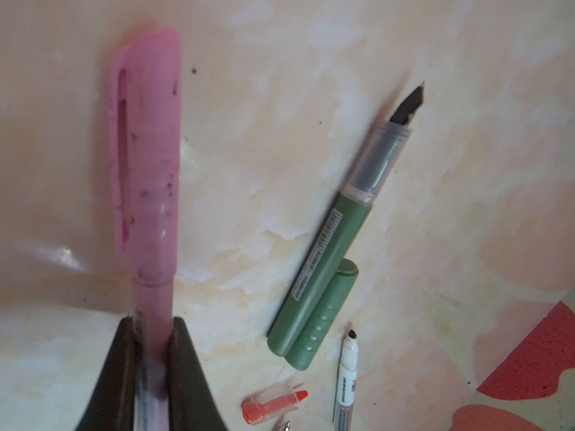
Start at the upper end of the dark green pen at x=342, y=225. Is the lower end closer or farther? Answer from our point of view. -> Farther.
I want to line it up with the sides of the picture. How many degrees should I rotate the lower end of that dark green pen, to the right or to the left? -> Turn it right by 28 degrees.
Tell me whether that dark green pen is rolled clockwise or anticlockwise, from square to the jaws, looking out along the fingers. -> Clockwise.
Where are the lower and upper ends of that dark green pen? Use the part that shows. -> x=274, y=353 and x=418, y=83
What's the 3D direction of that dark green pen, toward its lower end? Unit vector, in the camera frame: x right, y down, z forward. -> (-0.42, 0.86, 0.27)
